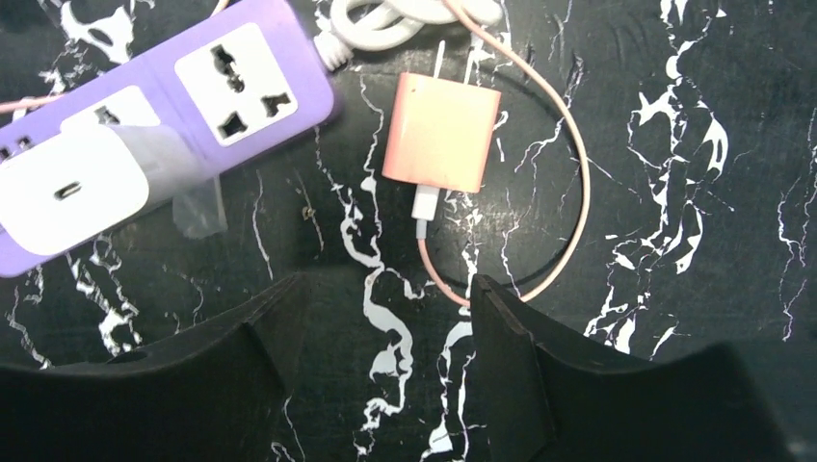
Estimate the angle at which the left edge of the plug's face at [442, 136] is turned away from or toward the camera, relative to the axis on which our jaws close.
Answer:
3° toward
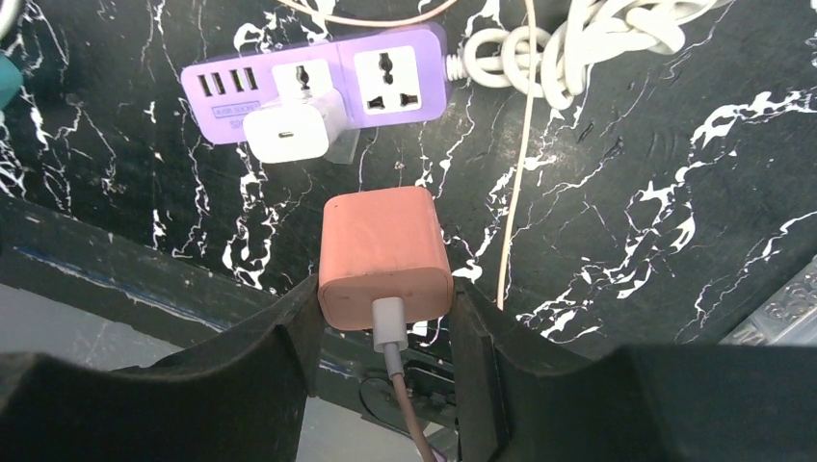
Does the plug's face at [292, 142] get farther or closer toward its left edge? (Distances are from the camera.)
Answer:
farther
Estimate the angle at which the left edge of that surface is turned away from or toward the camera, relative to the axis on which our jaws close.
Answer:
8° away
